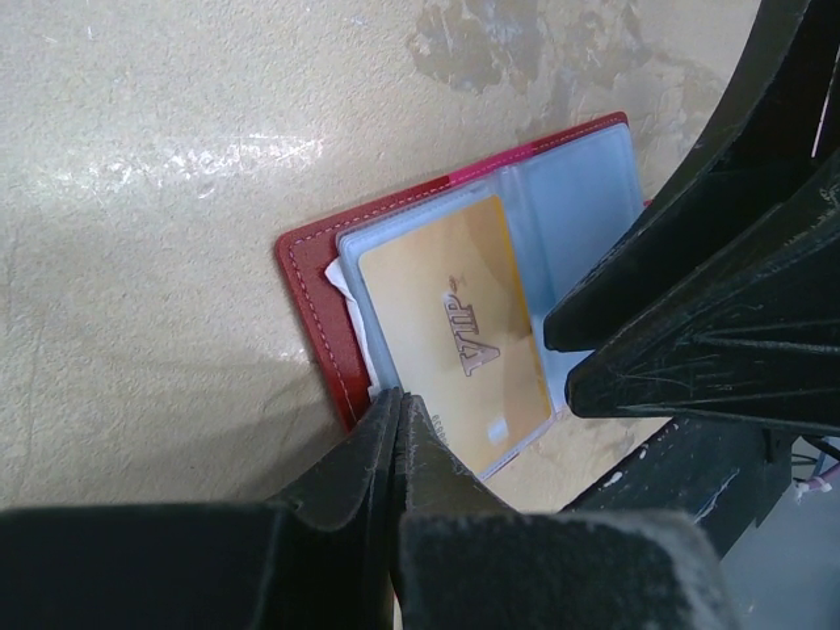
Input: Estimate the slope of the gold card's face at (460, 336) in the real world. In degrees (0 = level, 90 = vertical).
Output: 1 degree
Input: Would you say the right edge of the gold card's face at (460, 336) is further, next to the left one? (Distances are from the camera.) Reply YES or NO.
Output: YES
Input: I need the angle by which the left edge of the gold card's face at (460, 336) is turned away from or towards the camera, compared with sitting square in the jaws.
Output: Towards the camera by 35 degrees
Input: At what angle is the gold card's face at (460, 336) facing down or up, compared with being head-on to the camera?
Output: Down by 8 degrees
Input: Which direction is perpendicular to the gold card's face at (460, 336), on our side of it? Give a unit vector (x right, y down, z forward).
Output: [0.58, 0.08, -0.81]
